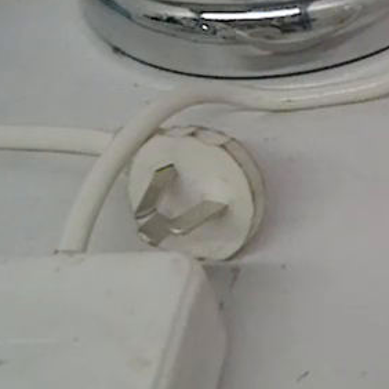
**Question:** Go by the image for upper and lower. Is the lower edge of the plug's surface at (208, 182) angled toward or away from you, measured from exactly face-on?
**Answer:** Away.

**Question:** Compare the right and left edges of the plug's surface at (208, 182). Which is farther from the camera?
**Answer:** Left.

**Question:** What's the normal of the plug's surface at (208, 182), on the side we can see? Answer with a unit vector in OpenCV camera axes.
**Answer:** x=-0.45, y=0.23, z=-0.86

